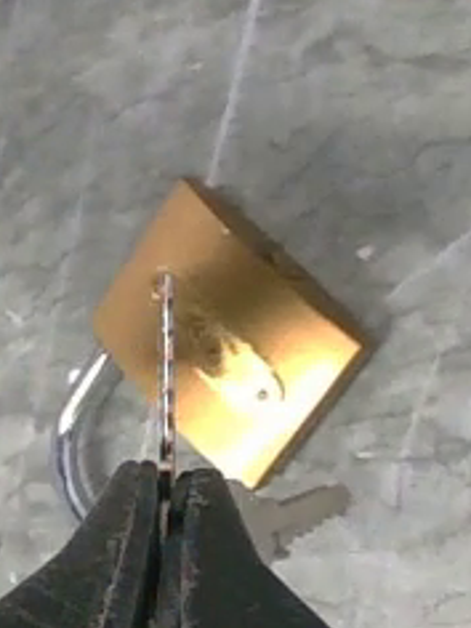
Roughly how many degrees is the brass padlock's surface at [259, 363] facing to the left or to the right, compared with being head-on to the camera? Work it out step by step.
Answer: Normal (right, down, forward): [-0.47, 0.04, -0.88]
Result: To the left by 27 degrees.
